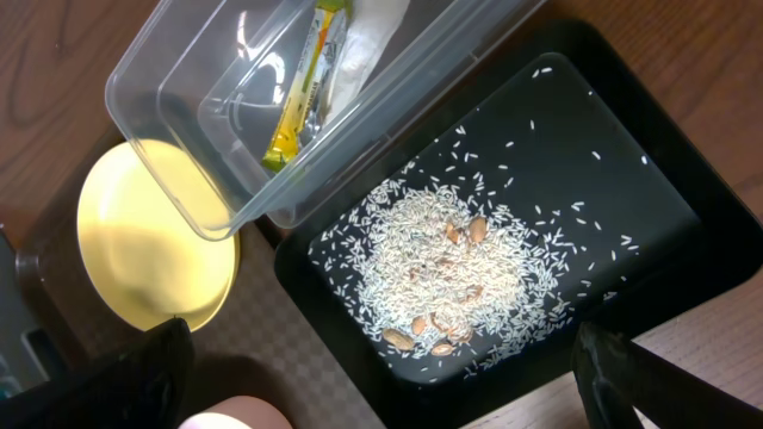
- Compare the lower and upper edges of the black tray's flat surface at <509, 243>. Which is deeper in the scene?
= lower
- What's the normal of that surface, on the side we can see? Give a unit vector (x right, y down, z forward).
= x=-0.28, y=0.14, z=-0.95
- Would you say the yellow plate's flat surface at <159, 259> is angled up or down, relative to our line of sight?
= down
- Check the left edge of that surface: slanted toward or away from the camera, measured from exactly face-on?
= away
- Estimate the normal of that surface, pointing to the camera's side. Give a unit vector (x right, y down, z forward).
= x=-0.27, y=0.14, z=-0.95
